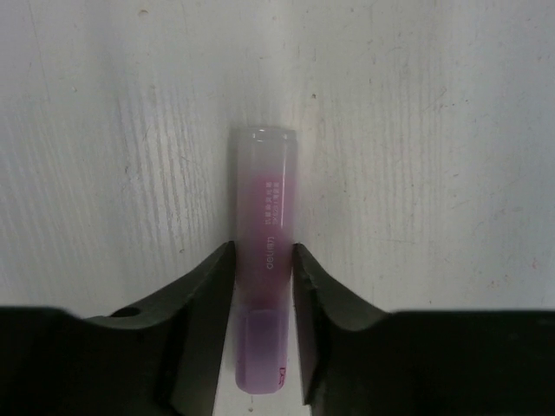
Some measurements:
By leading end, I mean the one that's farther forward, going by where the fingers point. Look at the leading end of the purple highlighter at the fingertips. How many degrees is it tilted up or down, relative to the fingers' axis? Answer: Up by 50°
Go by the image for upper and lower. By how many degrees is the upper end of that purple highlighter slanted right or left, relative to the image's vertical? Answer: Right by 2°
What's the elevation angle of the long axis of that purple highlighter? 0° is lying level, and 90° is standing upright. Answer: 3°
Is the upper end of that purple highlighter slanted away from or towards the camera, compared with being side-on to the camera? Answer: Towards
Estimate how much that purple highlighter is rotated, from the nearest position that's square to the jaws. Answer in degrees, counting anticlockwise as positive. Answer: -3
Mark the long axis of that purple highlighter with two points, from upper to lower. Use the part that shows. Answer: (269, 128) and (259, 394)
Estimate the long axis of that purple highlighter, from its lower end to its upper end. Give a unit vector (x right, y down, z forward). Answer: x=0.05, y=-0.98, z=-0.17
